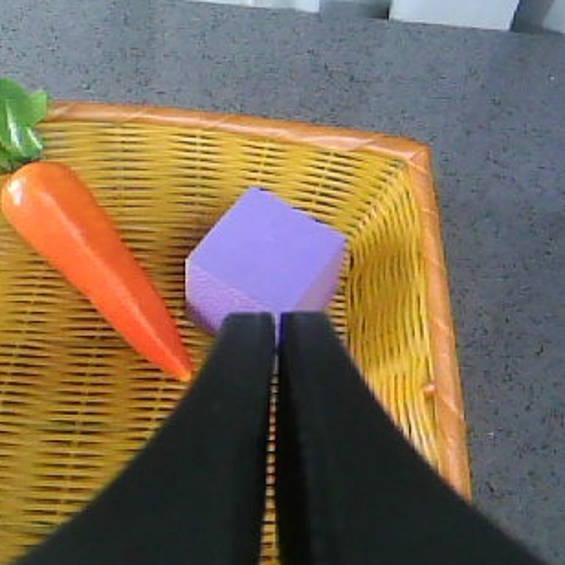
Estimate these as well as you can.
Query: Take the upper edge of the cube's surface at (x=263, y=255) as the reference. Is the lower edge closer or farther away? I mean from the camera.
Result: Closer
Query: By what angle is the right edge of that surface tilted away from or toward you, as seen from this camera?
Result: Away by 4 degrees
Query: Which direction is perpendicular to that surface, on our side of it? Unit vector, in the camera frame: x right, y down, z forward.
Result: x=0.08, y=-0.51, z=-0.85
